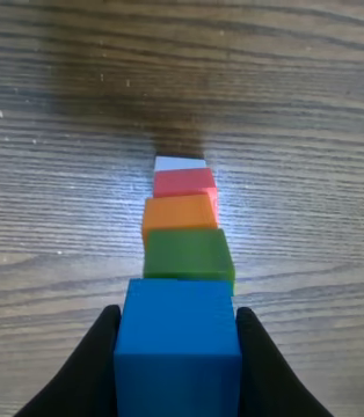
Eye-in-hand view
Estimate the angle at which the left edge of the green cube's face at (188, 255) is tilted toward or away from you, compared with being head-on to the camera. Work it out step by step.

Normal (right, down, forward): (-0.06, -0.87, -0.48)
Result: away by 5 deg

